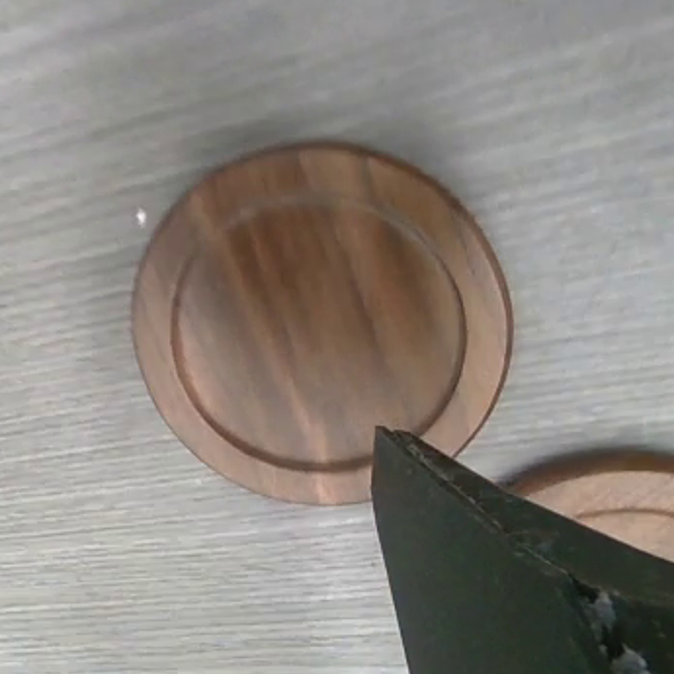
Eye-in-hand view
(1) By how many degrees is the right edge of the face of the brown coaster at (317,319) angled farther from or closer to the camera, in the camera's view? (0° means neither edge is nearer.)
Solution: 7° closer to the camera
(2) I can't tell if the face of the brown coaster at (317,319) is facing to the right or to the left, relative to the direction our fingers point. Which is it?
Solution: To the left
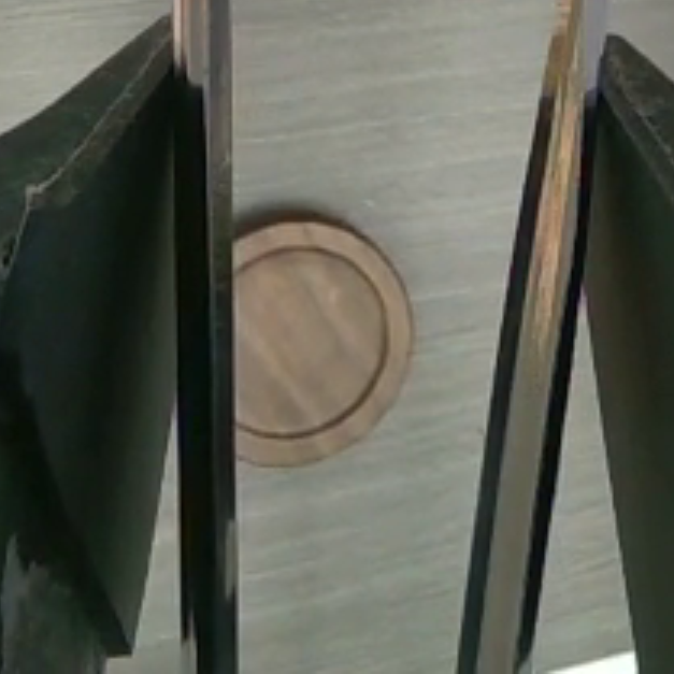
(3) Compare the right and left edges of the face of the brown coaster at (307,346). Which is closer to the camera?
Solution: The left edge
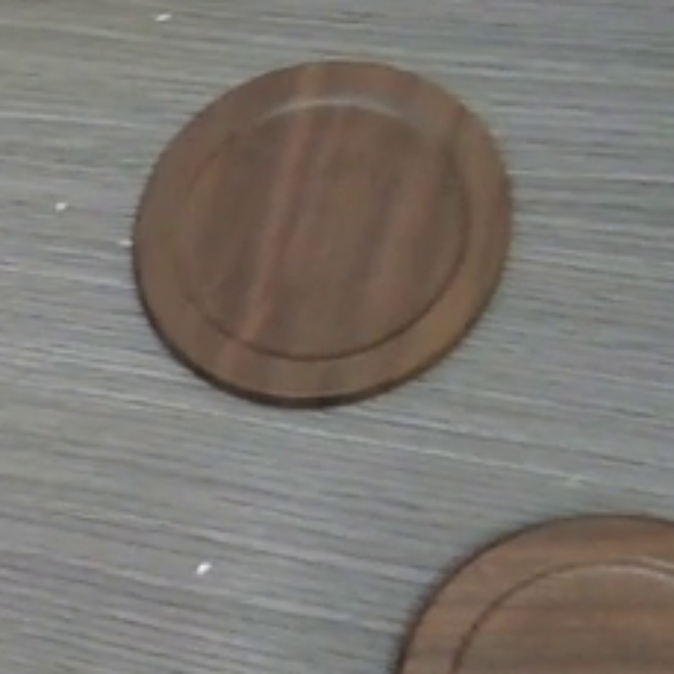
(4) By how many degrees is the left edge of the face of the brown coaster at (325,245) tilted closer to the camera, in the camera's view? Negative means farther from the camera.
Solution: 5
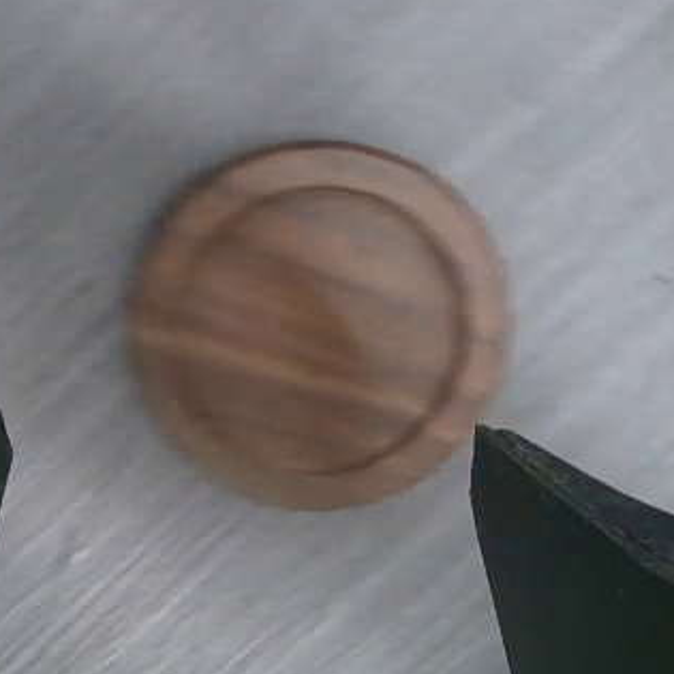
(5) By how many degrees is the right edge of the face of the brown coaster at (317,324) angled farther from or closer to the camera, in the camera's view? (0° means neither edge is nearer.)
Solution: 7° farther from the camera
